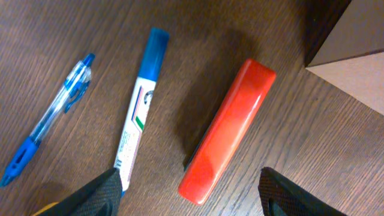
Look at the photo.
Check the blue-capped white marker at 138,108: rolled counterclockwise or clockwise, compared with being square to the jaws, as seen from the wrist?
CW
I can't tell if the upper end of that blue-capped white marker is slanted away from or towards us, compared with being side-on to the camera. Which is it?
towards
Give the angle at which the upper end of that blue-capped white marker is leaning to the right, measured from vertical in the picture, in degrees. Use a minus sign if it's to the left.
15
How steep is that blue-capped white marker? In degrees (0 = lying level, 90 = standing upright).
1°
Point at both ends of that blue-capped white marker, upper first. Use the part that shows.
160,29 and 116,193
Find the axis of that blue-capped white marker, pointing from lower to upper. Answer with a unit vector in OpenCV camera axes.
(0.29, -0.95, -0.10)
